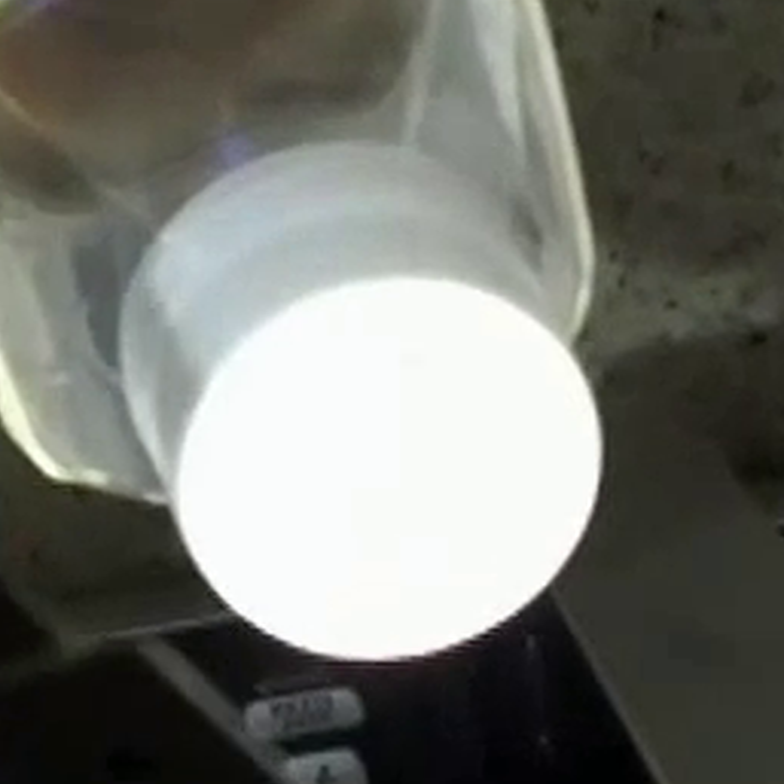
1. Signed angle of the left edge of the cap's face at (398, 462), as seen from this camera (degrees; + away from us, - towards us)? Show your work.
Normal (right, down, forward): x=0.06, y=0.38, z=-0.92
Result: -4
